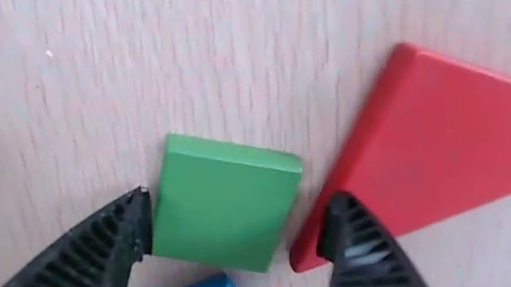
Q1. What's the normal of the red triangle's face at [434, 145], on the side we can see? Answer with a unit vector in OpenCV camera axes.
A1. (0.12, 0.46, -0.88)

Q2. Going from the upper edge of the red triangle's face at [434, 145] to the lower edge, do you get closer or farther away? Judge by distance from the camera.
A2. farther away

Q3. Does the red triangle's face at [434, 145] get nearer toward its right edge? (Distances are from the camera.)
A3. no

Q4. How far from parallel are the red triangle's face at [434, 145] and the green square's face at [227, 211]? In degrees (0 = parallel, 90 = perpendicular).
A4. 1°

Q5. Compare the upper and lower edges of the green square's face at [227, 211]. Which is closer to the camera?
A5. the upper edge

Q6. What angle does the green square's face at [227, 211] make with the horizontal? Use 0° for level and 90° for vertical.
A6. 2°

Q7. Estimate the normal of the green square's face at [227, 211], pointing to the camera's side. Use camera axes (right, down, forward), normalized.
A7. (0.13, 0.45, -0.88)

